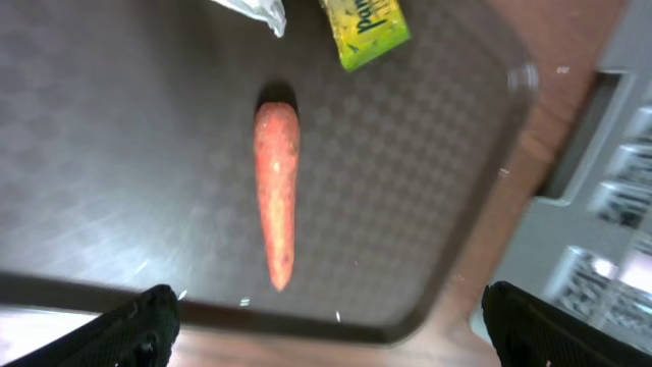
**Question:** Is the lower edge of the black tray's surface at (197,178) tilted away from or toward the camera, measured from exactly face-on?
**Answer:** away

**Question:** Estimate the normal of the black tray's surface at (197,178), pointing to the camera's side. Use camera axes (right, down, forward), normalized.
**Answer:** (0.42, 0.27, -0.87)

